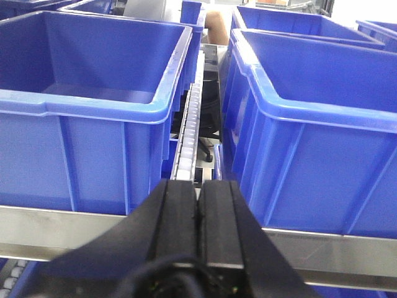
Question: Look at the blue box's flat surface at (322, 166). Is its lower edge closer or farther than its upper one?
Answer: Farther.

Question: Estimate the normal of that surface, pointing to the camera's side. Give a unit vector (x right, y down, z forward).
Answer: x=-0.04, y=0.62, z=-0.78

